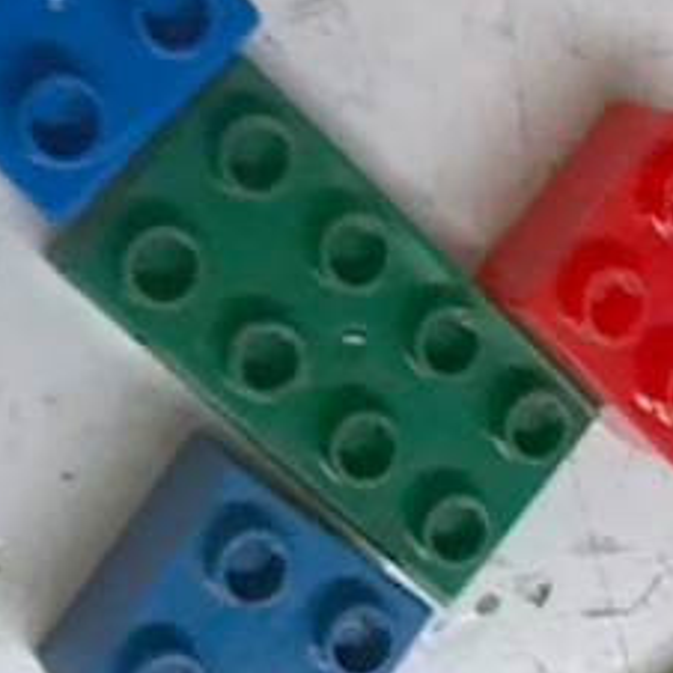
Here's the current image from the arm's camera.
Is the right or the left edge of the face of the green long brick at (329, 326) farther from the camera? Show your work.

Normal (right, down, forward): [0.31, 0.16, -0.94]
Result: The right edge

